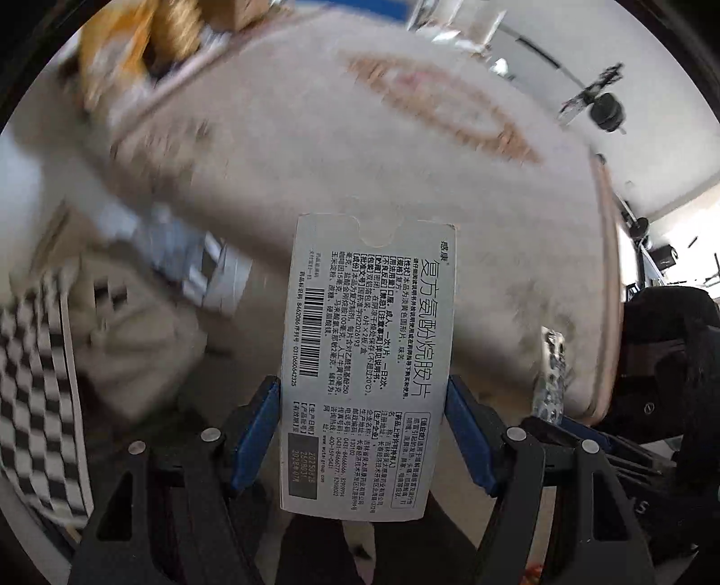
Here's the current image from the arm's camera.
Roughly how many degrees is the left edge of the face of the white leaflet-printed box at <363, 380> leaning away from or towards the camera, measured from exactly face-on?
2 deg away
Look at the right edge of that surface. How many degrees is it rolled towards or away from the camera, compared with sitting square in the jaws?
3 deg towards
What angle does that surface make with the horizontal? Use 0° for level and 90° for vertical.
16 deg
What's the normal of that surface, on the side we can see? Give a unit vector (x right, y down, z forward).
[-0.04, -0.11, -0.99]
